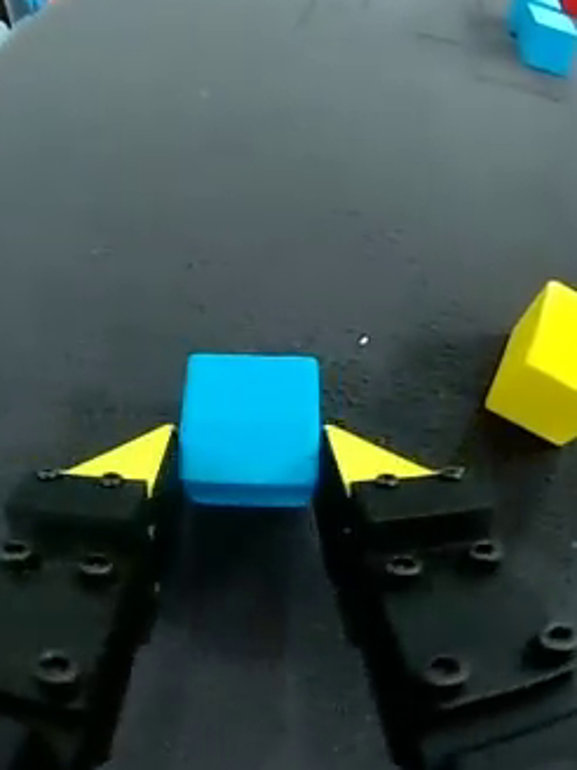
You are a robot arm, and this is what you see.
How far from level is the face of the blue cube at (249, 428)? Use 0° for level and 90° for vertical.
4°

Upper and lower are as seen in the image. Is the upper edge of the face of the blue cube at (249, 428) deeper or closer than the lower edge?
deeper

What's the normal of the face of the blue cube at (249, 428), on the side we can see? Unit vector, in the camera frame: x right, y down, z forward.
[0.03, -0.44, -0.90]

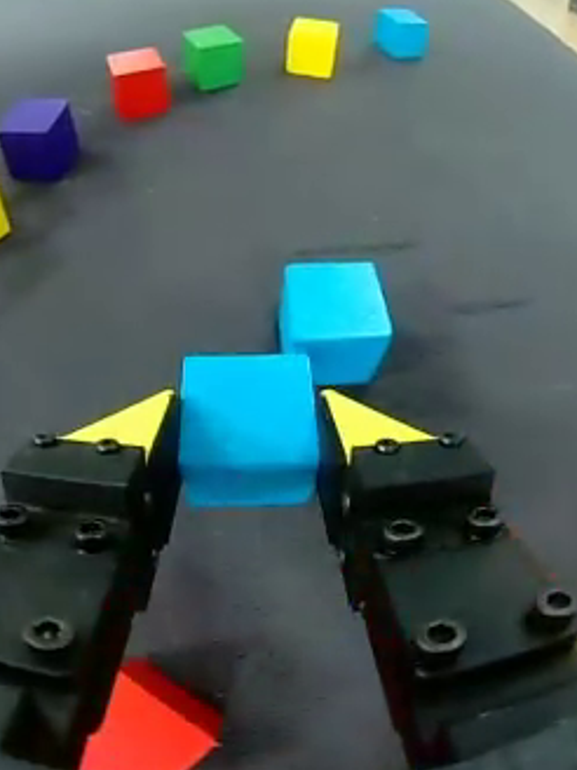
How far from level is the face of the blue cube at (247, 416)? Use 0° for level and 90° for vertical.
4°

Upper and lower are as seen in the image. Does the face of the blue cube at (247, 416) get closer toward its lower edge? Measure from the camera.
yes

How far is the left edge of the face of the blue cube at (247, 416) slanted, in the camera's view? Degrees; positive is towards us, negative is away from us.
0

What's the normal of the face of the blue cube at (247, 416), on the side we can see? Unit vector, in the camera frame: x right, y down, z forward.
[0.07, -0.53, -0.84]

